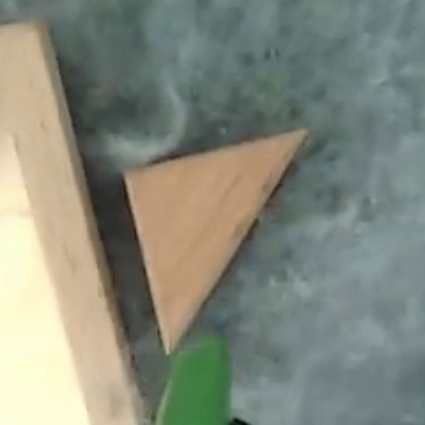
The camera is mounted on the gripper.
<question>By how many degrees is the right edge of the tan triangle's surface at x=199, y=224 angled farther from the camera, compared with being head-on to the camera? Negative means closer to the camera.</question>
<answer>-6</answer>
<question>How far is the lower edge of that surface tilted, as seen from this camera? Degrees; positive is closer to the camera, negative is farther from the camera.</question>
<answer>-4</answer>
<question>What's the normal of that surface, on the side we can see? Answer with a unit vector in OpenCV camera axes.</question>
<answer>x=-0.08, y=0.05, z=-1.00</answer>
